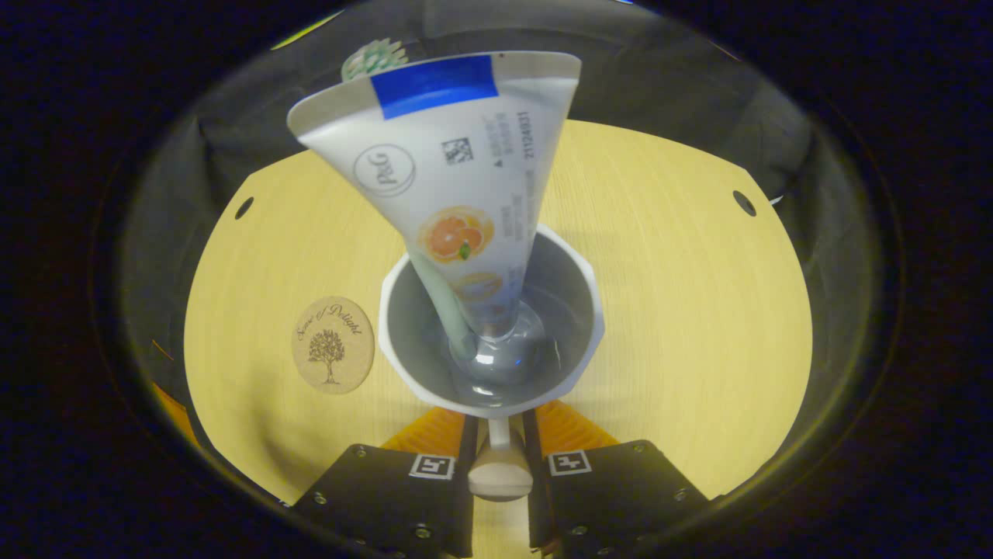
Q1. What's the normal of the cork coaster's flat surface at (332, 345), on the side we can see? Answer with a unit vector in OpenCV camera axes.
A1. [-0.03, -0.35, -0.94]

